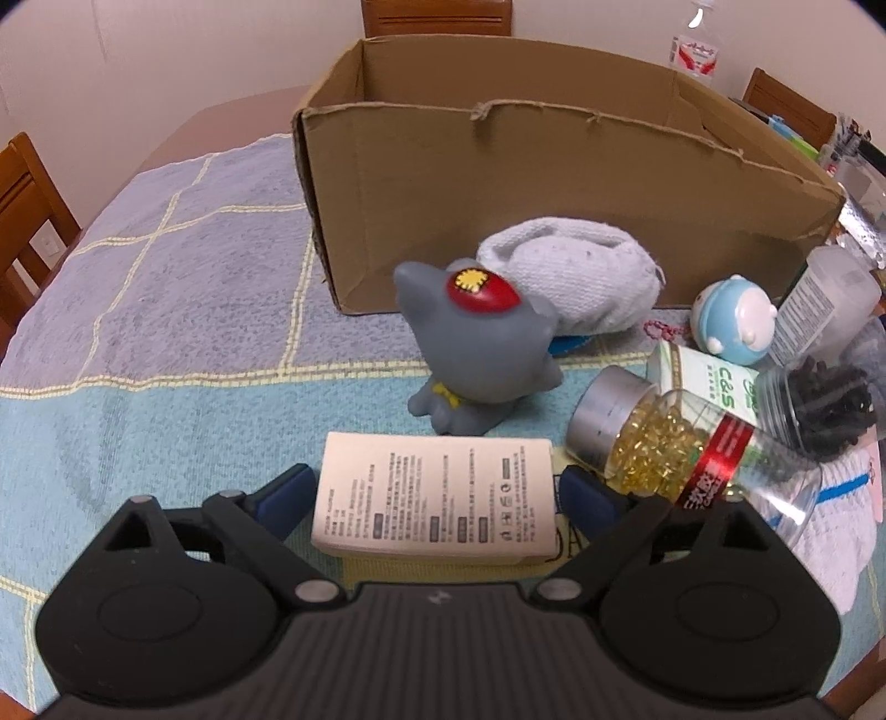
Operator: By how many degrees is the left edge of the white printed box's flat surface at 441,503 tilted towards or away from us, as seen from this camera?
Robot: 0 degrees.
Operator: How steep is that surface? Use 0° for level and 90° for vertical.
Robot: 4 degrees.
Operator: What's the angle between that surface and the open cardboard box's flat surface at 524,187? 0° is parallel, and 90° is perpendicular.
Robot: 89 degrees.
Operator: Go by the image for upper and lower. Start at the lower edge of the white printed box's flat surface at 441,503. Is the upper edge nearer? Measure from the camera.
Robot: Nope.
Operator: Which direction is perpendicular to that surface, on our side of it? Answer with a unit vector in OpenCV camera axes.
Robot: x=0.01, y=-0.56, z=-0.83
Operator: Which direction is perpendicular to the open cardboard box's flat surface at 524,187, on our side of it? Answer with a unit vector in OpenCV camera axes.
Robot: x=0.04, y=0.82, z=-0.57
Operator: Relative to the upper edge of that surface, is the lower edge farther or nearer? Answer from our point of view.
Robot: Farther.
